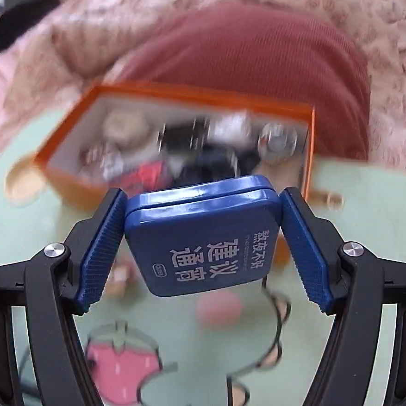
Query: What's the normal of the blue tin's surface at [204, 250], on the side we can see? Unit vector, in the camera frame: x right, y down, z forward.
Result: x=0.15, y=0.67, z=-0.73
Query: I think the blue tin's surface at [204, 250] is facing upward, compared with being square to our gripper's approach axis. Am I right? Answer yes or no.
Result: no
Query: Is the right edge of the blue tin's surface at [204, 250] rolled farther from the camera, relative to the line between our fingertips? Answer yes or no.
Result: yes
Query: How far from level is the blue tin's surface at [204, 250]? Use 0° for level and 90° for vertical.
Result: 72 deg
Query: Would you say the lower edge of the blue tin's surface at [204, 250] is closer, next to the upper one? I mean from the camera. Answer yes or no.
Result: no
